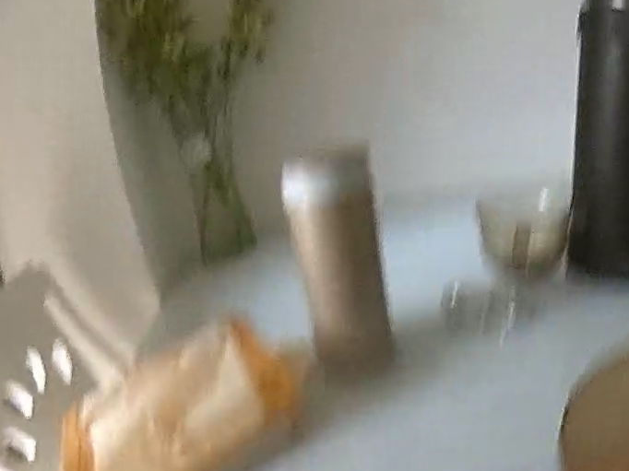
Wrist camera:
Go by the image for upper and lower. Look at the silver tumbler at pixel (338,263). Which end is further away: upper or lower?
lower
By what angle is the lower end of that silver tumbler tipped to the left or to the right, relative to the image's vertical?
8 degrees right
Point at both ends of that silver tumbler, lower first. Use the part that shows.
(356,377) and (326,151)
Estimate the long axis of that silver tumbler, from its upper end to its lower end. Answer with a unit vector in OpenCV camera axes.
(0.18, 0.94, 0.30)
